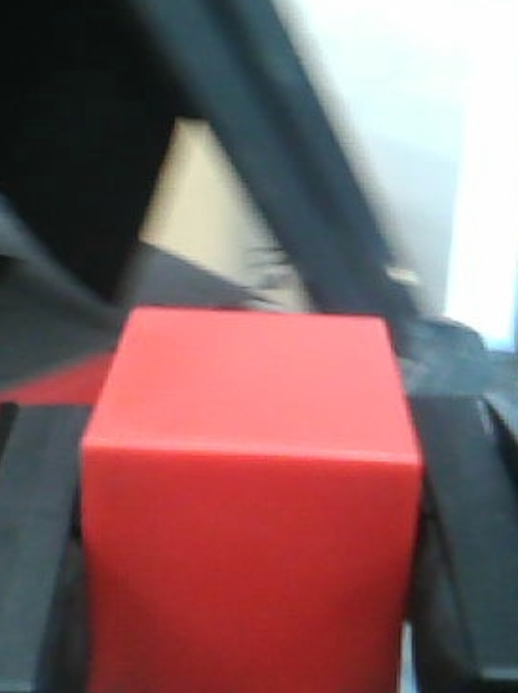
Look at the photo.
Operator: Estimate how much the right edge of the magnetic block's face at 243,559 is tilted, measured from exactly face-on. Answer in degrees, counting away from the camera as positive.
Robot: -1
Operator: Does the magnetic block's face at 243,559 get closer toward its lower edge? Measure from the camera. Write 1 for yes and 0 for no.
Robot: 0
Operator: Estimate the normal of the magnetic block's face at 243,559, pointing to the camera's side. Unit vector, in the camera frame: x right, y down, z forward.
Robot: (0.01, 0.39, -0.92)
